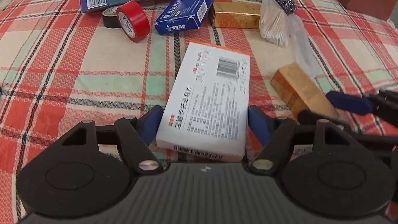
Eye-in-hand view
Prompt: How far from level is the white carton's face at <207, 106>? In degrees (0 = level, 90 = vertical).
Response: 2 degrees

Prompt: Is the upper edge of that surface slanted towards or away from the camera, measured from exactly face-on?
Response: Away

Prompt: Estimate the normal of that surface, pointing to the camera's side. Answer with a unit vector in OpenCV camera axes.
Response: [0.06, -0.47, -0.88]

